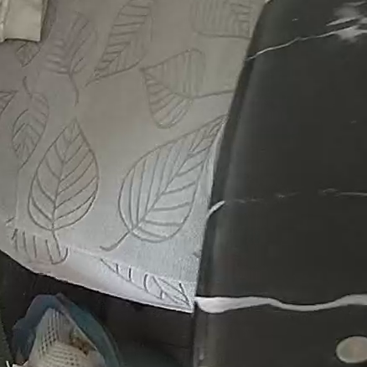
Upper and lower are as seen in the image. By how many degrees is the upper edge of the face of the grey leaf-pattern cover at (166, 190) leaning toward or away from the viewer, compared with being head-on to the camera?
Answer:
24° away
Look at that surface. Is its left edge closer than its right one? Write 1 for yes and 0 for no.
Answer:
0
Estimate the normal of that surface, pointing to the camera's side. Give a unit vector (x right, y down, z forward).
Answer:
[-0.48, -0.36, -0.80]
